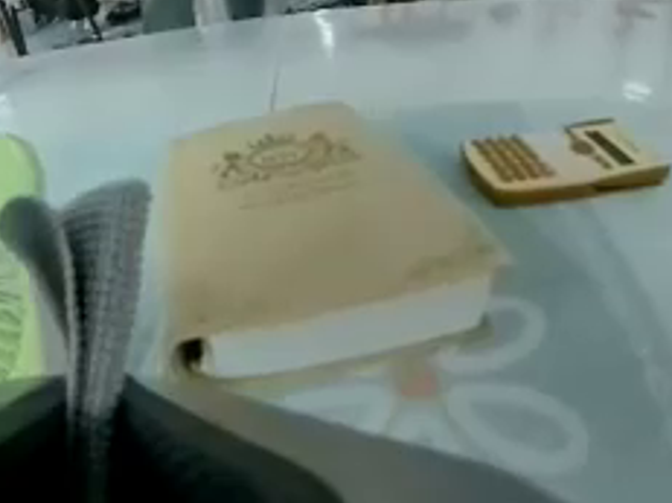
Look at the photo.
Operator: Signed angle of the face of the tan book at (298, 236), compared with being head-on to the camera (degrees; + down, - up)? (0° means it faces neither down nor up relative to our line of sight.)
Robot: -51
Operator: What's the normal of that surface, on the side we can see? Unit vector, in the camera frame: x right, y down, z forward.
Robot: (-0.03, -0.76, -0.65)
